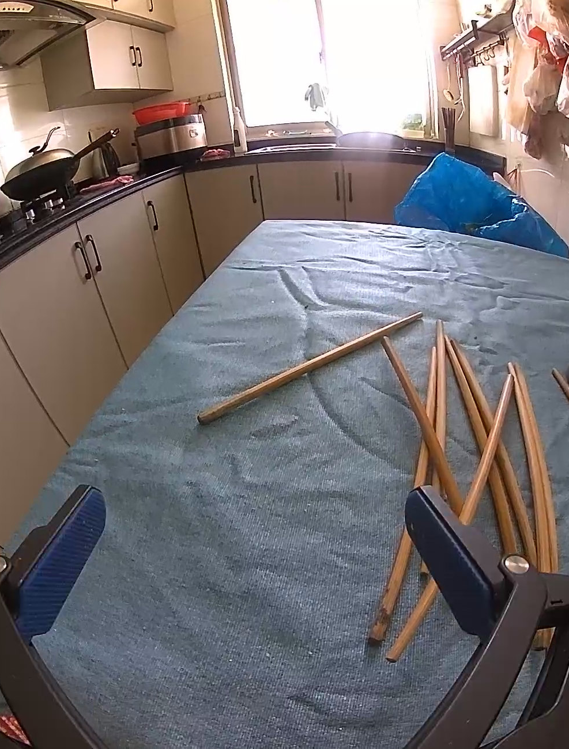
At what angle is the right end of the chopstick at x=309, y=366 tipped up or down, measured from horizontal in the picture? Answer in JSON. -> {"direction": "up", "degrees": 25}
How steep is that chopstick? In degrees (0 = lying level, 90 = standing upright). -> 1°.
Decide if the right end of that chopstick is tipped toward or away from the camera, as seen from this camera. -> Away.
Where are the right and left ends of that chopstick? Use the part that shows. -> x=421, y=313 and x=197, y=418
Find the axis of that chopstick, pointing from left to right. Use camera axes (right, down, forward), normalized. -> x=0.82, y=-0.38, z=0.42
